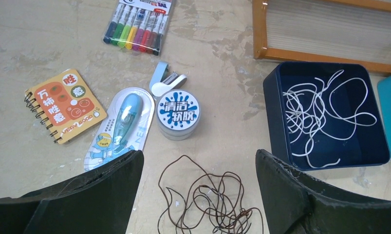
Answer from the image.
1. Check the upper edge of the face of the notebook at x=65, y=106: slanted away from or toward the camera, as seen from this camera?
away from the camera
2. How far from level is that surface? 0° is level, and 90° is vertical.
3°
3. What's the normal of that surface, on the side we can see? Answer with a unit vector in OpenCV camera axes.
x=0.12, y=-0.29, z=-0.95
